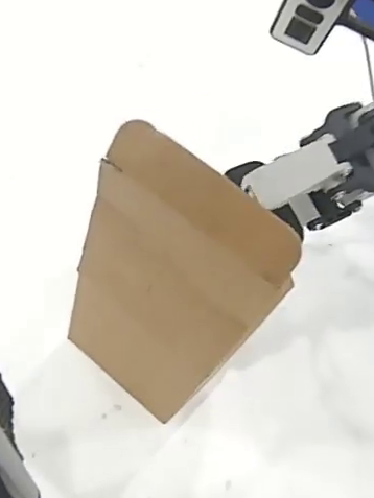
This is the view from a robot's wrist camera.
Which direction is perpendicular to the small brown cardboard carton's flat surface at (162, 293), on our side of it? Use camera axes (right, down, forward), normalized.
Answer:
[-0.56, 0.56, -0.61]
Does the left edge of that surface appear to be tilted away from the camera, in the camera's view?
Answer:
yes
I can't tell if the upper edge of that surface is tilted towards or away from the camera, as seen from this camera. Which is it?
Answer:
towards
